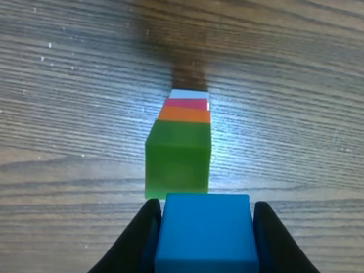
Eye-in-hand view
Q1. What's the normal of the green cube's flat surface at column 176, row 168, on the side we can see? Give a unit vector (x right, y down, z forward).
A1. (-0.02, 0.31, -0.95)

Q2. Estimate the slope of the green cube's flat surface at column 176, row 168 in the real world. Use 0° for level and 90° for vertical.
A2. 4 degrees

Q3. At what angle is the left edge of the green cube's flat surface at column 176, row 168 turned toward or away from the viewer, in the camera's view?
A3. 2 degrees away

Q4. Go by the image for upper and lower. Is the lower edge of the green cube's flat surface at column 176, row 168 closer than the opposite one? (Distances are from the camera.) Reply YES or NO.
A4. NO

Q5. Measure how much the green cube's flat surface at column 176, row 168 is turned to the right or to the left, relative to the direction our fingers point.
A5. 4 degrees right

